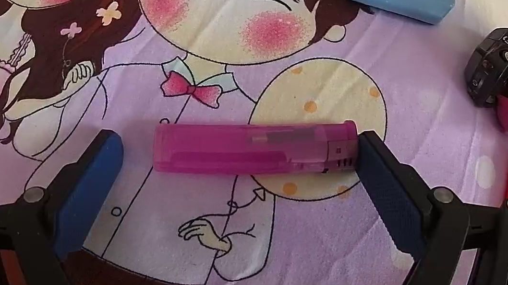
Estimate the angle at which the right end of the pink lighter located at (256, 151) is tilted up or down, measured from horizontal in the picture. 2 deg up.
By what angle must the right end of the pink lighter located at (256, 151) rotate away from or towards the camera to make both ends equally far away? Turn it 6 deg towards the camera.
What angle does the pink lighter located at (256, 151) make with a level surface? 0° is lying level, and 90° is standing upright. 1 deg.
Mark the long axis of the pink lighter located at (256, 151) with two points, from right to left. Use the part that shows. (358, 142) and (152, 151)
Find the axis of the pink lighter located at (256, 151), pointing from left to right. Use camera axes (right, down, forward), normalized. (1.00, -0.03, 0.09)
